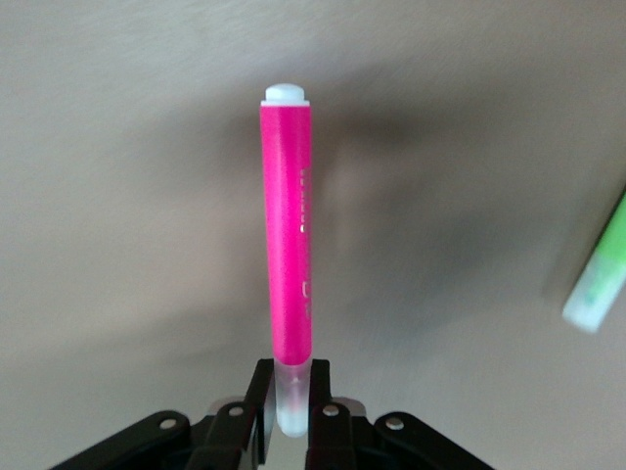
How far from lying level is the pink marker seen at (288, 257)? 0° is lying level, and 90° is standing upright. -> 6 degrees
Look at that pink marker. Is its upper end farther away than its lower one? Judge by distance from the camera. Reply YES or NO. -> NO
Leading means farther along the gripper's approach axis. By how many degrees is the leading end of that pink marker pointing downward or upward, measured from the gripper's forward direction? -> Down by 75 degrees
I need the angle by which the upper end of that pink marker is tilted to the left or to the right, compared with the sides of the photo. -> Left by 2 degrees
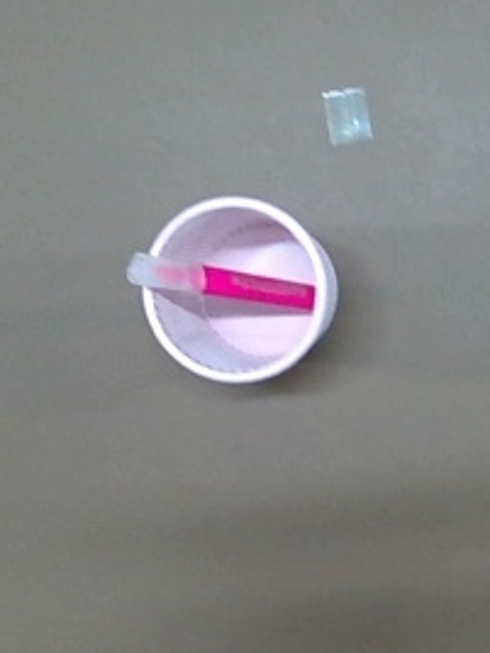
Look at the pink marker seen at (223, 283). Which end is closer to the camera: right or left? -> Left
